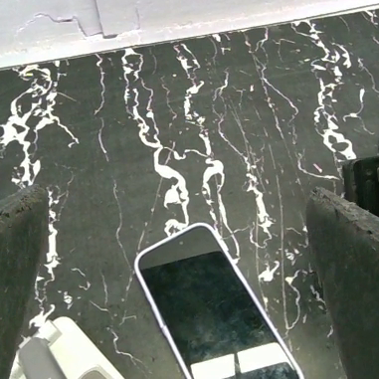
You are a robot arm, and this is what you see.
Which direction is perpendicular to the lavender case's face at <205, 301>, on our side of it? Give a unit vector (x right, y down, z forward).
(-0.04, -0.43, -0.90)

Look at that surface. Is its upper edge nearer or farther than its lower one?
farther

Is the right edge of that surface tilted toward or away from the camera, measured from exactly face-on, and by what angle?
0 deg

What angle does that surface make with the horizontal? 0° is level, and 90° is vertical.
2 deg

